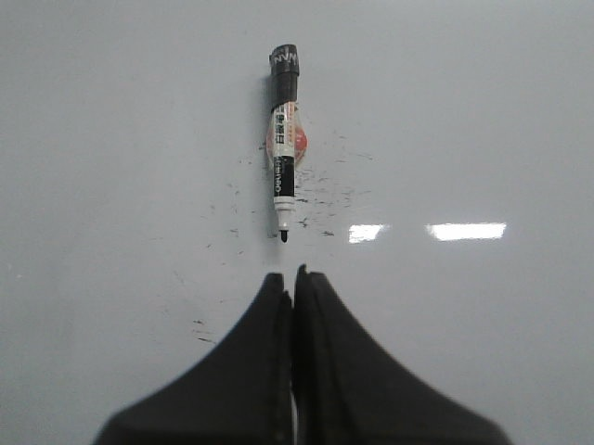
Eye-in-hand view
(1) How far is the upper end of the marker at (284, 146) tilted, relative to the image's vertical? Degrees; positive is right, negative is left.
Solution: 0
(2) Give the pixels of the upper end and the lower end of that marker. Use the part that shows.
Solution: (284, 44) and (283, 241)
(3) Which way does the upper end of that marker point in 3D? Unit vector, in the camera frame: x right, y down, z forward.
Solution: x=0.00, y=-1.00, z=0.05
